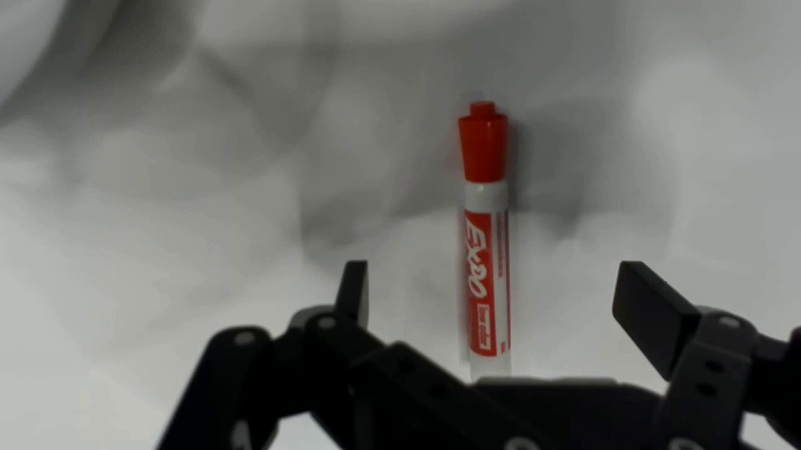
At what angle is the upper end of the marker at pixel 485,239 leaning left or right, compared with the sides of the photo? left by 1°
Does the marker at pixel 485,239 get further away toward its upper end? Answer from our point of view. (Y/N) N
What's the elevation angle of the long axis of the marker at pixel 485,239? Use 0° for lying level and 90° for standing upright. 2°
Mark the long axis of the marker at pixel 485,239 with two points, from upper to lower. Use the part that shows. 482,102 and 488,380
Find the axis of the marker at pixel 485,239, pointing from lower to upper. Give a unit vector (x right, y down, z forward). (-0.08, -0.94, -0.32)
